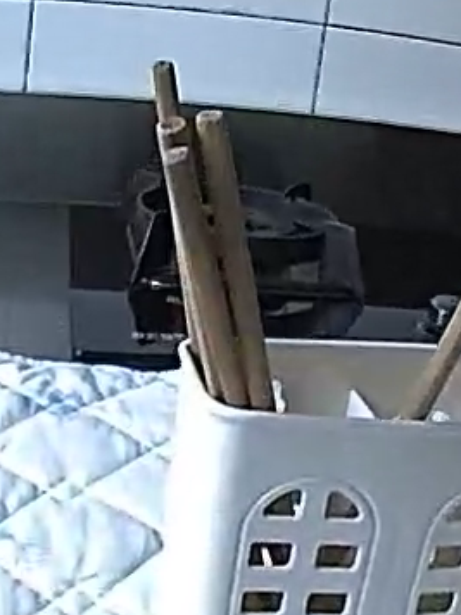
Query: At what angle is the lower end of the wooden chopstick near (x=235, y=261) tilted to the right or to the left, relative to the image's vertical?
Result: To the right by 10°.
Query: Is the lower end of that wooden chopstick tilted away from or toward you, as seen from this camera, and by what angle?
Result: Away from me by 39°.
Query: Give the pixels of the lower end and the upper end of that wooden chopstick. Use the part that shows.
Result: (x=262, y=412) and (x=208, y=110)
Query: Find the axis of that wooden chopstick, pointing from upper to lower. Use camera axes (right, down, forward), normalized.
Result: (0.14, 0.75, 0.65)
